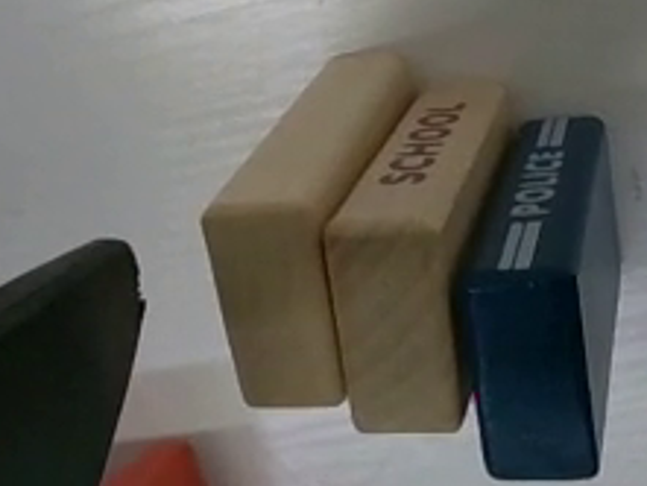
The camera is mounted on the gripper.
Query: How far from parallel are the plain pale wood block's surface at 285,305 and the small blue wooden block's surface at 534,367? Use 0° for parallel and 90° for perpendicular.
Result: 4 degrees
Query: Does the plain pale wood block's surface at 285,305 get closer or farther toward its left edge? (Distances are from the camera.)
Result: Farther
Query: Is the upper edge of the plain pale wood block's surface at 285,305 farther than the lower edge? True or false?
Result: False
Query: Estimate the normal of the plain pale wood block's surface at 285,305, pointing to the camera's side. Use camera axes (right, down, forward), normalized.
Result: (-0.34, 0.40, -0.85)
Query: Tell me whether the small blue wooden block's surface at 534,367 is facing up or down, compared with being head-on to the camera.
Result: Down
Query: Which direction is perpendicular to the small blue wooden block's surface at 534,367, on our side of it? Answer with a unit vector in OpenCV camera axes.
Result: (-0.27, 0.40, -0.88)
